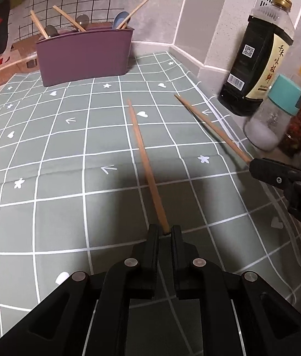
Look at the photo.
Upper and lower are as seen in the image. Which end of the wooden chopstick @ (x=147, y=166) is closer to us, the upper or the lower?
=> Lower
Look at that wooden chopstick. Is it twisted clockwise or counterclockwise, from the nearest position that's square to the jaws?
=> CCW
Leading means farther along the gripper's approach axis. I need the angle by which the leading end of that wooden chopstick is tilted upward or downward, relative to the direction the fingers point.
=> 44° up
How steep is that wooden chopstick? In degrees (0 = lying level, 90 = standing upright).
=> 0°
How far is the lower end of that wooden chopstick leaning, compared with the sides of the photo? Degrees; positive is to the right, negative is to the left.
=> 16
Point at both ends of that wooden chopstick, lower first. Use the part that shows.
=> (x=166, y=233) and (x=128, y=99)
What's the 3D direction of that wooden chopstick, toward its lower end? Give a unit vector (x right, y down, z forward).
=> x=0.23, y=0.81, z=-0.54
